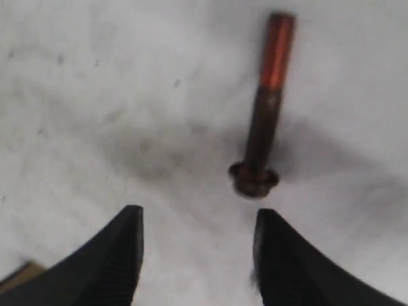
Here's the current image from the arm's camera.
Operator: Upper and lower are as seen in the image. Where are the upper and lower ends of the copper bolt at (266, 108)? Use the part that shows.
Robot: (284, 12) and (249, 196)
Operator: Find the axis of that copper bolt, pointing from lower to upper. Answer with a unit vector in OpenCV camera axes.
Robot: x=0.09, y=-0.88, z=-0.47
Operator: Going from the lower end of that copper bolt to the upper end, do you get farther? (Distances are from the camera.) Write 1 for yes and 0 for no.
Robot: 0
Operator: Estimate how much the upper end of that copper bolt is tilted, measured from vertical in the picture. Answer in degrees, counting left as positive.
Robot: -10
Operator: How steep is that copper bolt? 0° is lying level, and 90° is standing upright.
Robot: 2 degrees.
